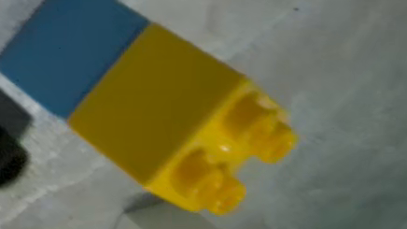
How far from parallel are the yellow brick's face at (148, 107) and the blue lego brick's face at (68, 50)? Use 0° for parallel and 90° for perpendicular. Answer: 2°.
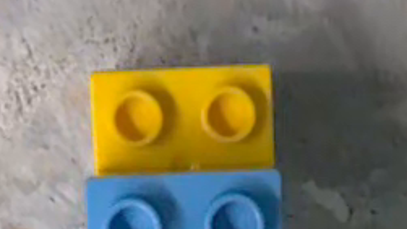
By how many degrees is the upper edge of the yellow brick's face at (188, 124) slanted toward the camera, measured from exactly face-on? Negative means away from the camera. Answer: 4
